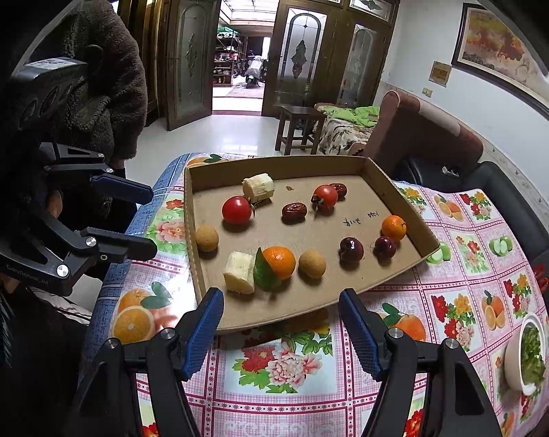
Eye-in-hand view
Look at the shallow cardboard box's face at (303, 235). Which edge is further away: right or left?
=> the right edge
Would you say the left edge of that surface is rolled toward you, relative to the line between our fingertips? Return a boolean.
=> true
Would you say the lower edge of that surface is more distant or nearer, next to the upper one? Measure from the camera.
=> nearer
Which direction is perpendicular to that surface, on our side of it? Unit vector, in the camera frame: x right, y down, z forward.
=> x=0.13, y=-0.67, z=-0.73
